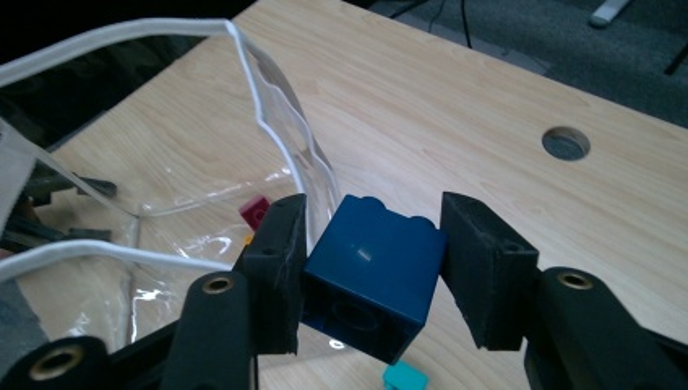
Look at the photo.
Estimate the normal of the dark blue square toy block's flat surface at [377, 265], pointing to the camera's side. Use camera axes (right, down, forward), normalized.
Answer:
x=0.12, y=-0.68, z=-0.73
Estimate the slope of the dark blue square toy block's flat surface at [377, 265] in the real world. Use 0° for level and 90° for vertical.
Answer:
19°
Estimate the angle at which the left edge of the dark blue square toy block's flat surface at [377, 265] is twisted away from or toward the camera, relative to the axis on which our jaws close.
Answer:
Toward by 6°
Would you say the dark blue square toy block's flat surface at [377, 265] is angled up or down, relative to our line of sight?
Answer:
Up
